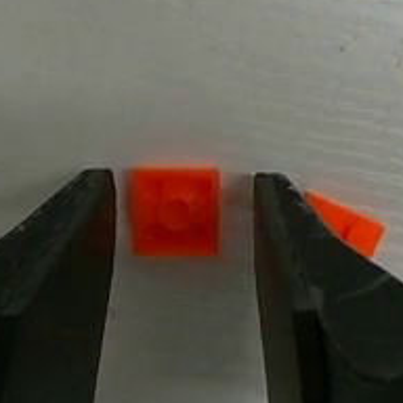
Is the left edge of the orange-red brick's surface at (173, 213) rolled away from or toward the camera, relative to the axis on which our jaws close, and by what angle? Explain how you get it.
Normal (right, down, forward): [-0.01, 0.16, -0.99]
Line between the fingertips: [1.00, -0.01, -0.04]
Result: 2 degrees toward the camera
